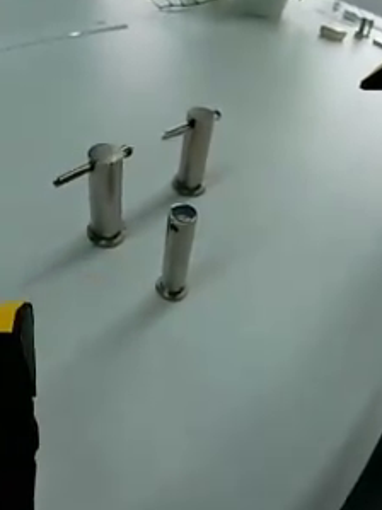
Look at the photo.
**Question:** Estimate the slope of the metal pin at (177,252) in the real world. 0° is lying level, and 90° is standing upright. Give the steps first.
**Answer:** Ends: upper (184,203); lower (170,301)
Axis, lower to upper (right, down, forward): x=0.12, y=-0.63, z=-0.77
Up: x=0.14, y=-0.63, z=-0.77
Result: 89°.

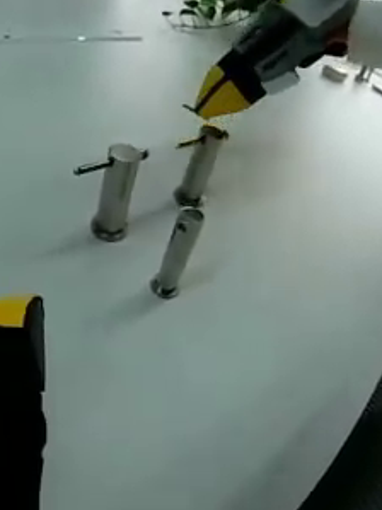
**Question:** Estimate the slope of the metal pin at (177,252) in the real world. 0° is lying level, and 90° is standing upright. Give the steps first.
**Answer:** Ends: upper (195,207); lower (160,297)
Axis, lower to upper (right, down, forward): x=0.28, y=-0.65, z=-0.71
Up: x=0.28, y=-0.64, z=-0.71
Result: 89°.

